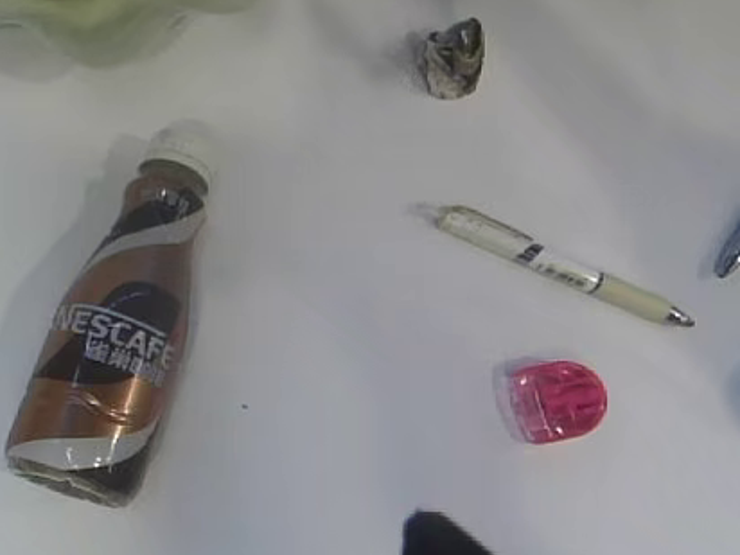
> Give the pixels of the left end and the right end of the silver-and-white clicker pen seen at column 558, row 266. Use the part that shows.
column 437, row 211 and column 691, row 327
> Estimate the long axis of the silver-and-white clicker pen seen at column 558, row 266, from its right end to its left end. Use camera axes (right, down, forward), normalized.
[-0.88, -0.42, -0.21]
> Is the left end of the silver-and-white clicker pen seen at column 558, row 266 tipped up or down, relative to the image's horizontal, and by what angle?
Up by 25 degrees.
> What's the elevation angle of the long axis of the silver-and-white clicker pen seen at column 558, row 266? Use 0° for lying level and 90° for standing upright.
0 degrees.
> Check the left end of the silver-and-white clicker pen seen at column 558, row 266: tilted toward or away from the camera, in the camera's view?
Toward the camera.
